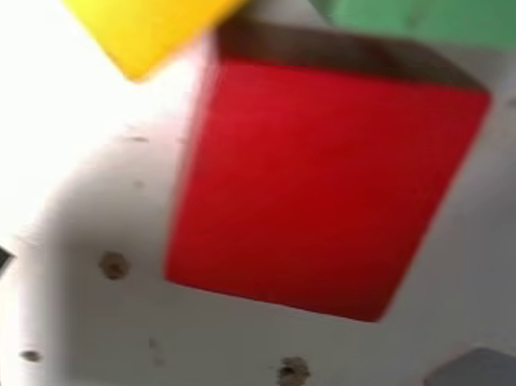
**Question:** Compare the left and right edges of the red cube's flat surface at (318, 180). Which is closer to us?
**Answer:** left

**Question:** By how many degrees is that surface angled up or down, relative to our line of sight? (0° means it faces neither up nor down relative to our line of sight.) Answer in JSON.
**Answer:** {"direction": "down", "degrees": 20}

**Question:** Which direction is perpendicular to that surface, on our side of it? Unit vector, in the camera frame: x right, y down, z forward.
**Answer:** (0.09, 0.35, -0.93)

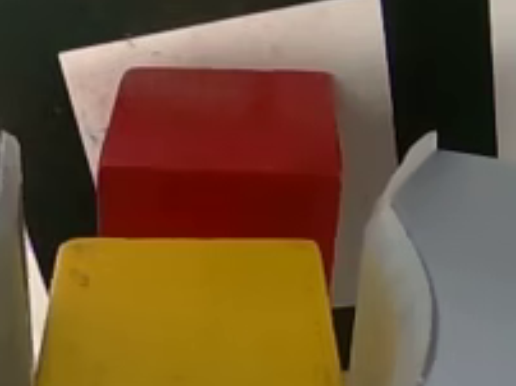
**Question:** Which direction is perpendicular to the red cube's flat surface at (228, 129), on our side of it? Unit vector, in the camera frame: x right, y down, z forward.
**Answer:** (0.06, -0.86, -0.51)

